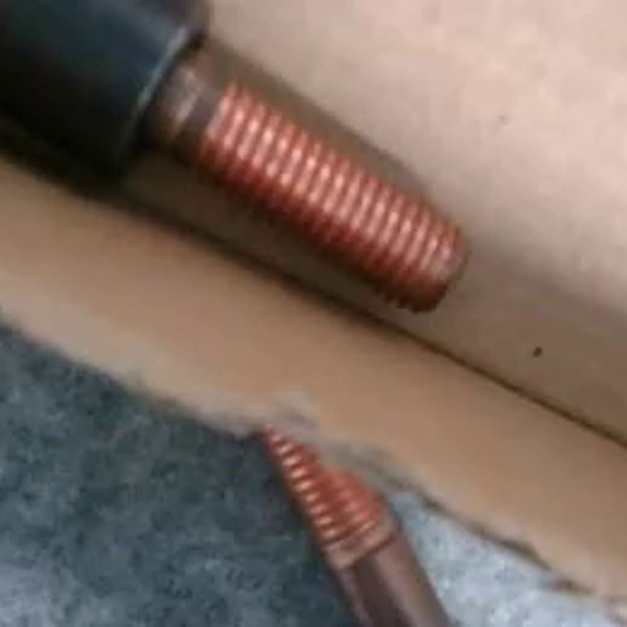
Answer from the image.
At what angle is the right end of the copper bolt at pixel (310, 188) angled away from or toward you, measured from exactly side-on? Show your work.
Ends: right (452, 281); left (159, 88)
Axis, left to right (right, down, forward): x=0.85, y=0.51, z=0.17
Result: 7 degrees away

